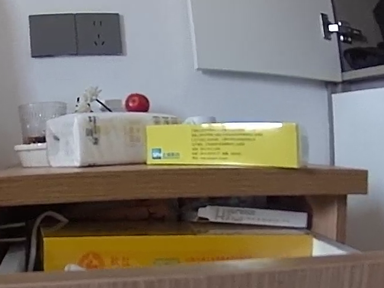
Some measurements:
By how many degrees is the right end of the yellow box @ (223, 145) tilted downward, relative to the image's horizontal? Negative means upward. 0
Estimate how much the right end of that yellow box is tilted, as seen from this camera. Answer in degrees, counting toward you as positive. 22
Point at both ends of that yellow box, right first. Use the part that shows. (300, 146) and (145, 146)
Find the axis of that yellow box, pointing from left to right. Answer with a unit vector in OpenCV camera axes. x=0.90, y=-0.02, z=-0.43
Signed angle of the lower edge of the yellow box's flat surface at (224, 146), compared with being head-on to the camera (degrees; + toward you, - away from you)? 2
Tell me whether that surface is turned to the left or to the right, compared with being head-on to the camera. left
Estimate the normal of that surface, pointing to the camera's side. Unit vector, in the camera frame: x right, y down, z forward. x=-0.43, y=-0.02, z=-0.90
